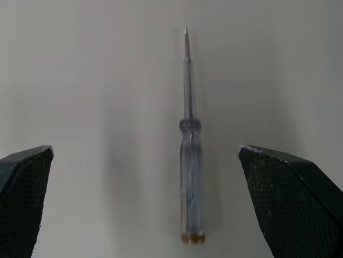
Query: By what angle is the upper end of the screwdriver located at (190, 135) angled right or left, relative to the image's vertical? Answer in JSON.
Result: {"direction": "left", "degrees": 2}
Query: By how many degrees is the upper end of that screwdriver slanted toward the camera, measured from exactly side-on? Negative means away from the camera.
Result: -19
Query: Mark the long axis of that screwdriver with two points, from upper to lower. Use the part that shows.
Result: (185, 28) and (194, 243)
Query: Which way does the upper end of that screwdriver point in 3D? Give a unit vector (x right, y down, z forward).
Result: x=-0.02, y=-0.95, z=0.31
